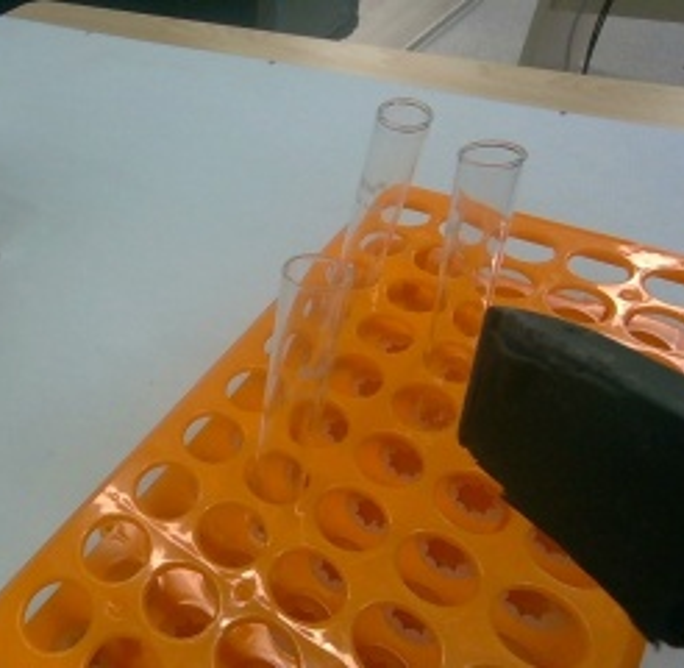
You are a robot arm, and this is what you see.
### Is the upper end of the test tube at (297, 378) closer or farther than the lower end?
Closer.

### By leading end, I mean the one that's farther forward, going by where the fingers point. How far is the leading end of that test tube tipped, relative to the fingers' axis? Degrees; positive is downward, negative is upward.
62

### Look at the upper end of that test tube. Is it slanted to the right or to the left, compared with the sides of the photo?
Right.

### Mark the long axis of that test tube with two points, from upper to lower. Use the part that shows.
(322, 255) and (272, 502)

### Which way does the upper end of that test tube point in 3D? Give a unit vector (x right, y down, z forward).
x=0.17, y=-0.69, z=-0.71

